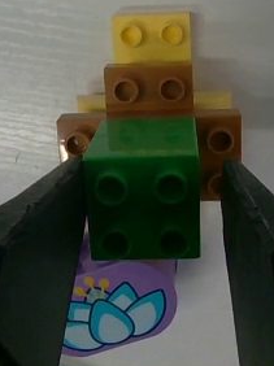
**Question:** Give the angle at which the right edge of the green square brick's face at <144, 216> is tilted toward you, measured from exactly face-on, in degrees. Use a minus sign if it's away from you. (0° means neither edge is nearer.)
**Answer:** 3

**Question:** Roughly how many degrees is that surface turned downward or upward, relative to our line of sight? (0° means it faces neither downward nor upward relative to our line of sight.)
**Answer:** Down by 25°.

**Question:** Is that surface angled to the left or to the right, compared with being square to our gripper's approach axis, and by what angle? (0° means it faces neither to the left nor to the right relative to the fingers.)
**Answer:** Right by 1°.

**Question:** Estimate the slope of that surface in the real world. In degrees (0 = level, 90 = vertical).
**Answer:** 2°.

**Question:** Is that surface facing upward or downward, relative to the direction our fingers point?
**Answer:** Up.

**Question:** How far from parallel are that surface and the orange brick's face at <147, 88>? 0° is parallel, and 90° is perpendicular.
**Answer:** 3°.

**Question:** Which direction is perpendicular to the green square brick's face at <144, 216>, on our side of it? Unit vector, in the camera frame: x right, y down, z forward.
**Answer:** [-0.06, 0.36, -0.93]

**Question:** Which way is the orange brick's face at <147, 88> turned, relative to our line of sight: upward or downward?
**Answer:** Down.

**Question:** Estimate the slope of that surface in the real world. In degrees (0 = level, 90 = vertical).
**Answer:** 3°.

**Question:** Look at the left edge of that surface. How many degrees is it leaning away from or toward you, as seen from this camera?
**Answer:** Away by 6°.

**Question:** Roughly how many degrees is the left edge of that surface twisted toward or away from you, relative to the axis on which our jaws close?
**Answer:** Away by 2°.

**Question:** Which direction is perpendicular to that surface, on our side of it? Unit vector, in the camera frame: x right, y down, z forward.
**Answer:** [-0.12, 0.37, -0.92]

